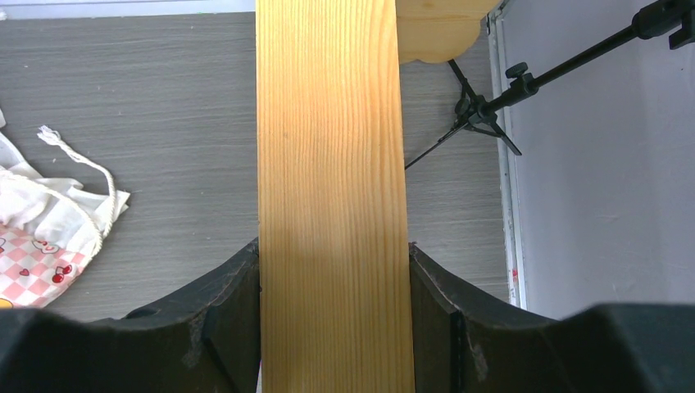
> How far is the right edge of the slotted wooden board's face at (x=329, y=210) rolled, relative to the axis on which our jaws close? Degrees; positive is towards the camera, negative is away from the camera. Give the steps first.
Normal (right, down, forward): x=0.01, y=-0.13, z=-0.99
Line between the fingertips: x=1.00, y=0.00, z=0.02
Result: 0
